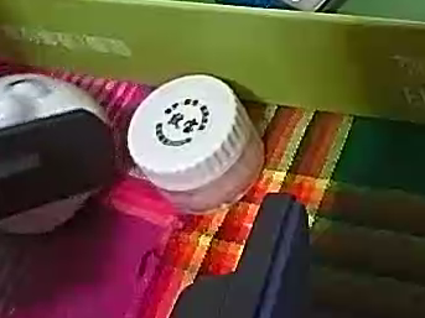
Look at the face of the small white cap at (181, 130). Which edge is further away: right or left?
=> the left edge
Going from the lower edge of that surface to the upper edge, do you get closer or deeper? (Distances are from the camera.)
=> deeper
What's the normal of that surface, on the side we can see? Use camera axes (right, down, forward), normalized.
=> [-0.40, -0.50, -0.77]
